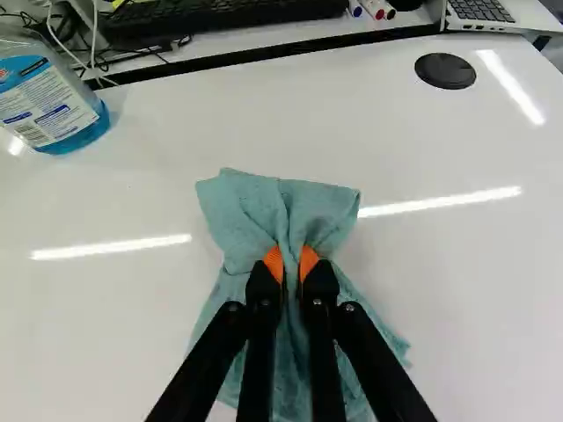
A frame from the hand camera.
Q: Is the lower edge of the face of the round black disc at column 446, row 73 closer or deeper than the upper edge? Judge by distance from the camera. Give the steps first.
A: Normal (right, down, forward): (-0.11, -0.43, -0.90)
Result: Closer
